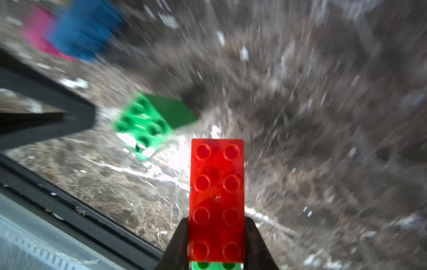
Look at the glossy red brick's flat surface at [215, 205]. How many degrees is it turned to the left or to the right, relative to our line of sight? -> 2 degrees left
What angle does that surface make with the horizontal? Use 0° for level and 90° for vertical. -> 21 degrees
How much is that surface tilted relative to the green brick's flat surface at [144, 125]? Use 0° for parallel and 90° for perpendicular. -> 22 degrees
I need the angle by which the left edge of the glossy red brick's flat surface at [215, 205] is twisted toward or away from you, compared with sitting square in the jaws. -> 2 degrees away
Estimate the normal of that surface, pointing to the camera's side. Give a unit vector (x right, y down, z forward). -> (-0.05, -0.19, -0.98)
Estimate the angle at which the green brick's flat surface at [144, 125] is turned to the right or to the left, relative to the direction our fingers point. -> 3 degrees left
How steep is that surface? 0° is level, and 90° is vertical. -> 3 degrees
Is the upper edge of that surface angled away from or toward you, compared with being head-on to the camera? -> Toward
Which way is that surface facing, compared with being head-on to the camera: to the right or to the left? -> Left
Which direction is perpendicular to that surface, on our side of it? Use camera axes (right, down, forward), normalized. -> (-0.07, 0.19, -0.98)
